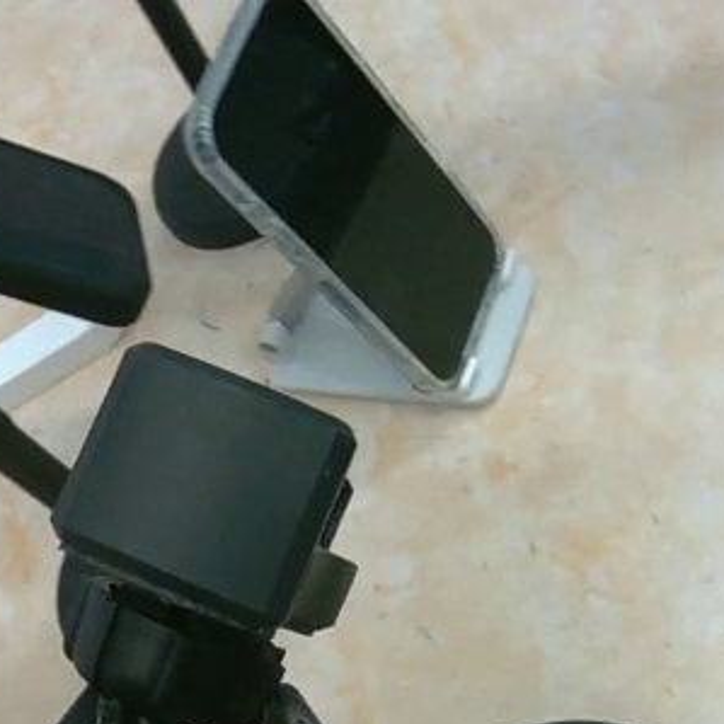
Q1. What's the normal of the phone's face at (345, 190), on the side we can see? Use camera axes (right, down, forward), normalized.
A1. [0.75, -0.07, -0.66]

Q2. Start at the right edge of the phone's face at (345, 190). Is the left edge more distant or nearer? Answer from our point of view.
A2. nearer

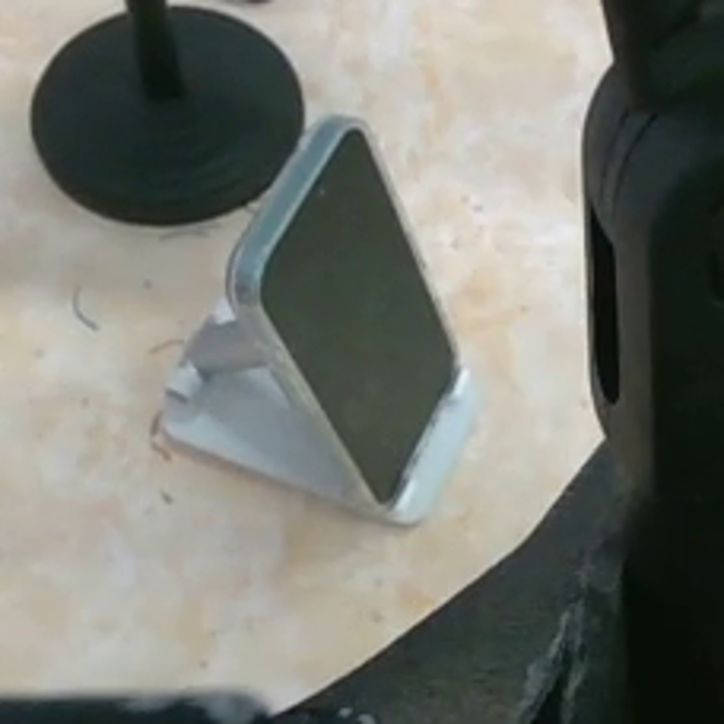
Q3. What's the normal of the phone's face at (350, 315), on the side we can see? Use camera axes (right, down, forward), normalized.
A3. [0.86, 0.23, -0.45]

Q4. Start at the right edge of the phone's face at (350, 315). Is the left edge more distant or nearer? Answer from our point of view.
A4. nearer

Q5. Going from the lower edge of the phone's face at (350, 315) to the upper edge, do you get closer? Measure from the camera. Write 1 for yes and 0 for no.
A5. 1

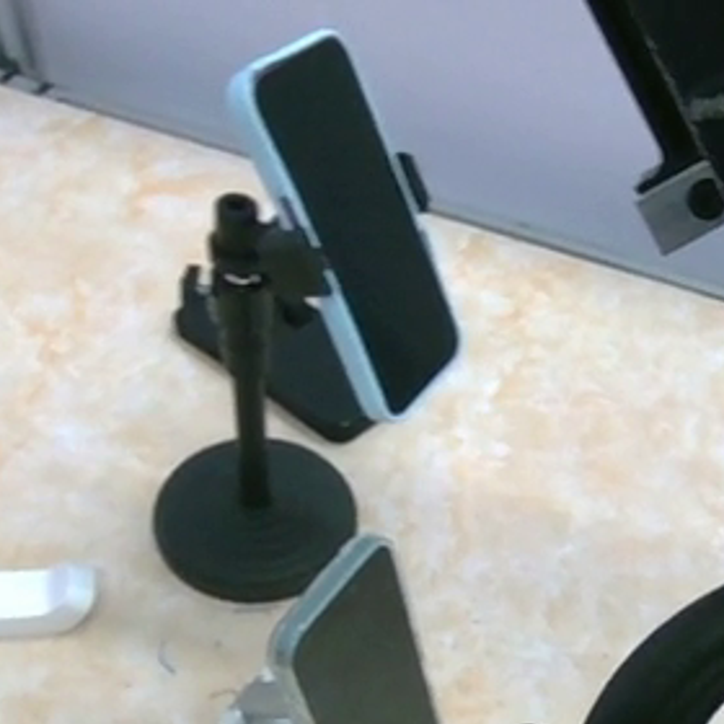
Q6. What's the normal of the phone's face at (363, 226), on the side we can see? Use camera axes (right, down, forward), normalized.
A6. [0.77, -0.10, -0.63]

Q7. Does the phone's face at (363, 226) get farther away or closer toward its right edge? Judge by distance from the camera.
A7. farther away

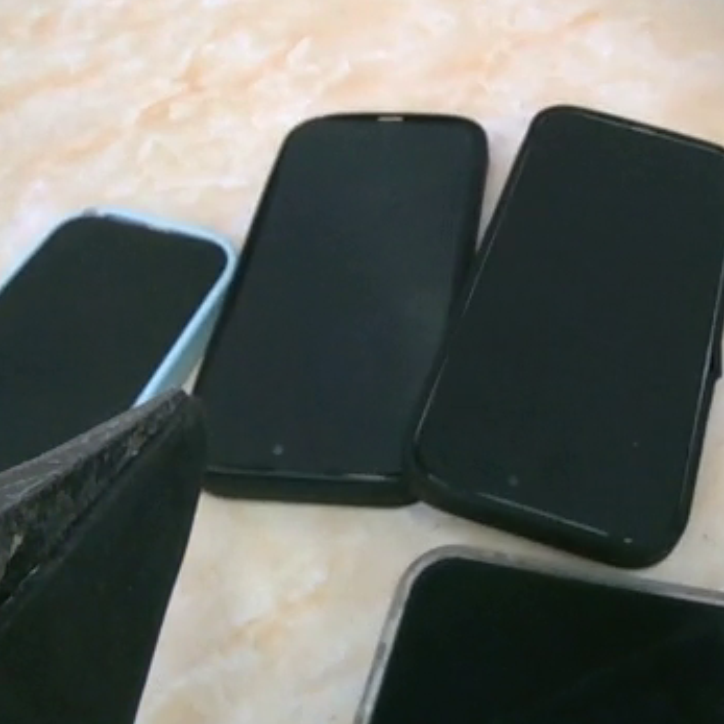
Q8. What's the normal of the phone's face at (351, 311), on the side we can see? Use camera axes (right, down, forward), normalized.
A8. [-0.19, -0.56, -0.81]

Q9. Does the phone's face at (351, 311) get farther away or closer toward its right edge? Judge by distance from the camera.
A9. closer

